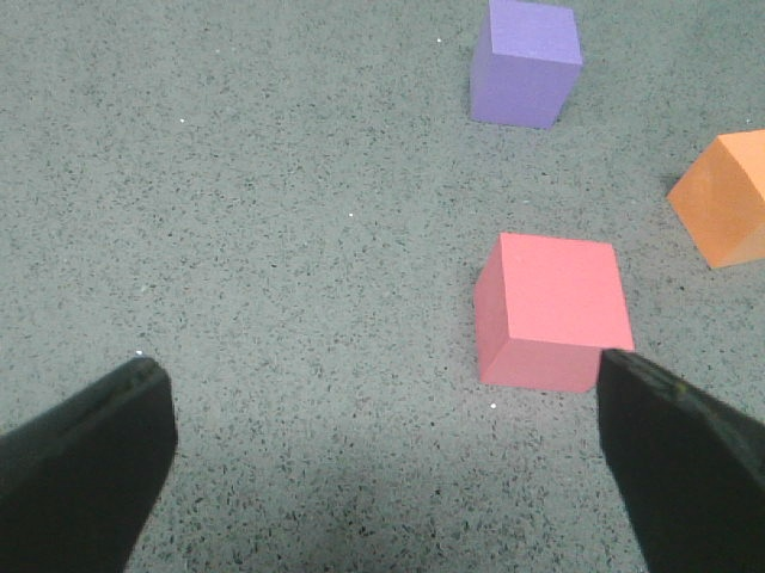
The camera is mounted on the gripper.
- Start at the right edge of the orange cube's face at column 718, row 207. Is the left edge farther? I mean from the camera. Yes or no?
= Yes.
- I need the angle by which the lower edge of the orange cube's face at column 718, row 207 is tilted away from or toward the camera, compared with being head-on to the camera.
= 11 deg away.
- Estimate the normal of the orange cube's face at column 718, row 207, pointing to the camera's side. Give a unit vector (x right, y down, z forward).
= (-0.96, 0.17, -0.21)
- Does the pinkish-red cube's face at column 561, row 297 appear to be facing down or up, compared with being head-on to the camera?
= Up.
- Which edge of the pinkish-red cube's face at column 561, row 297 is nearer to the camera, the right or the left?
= Left.
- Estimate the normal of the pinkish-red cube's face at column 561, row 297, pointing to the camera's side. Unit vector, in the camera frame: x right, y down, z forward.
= (0.09, -0.49, -0.87)
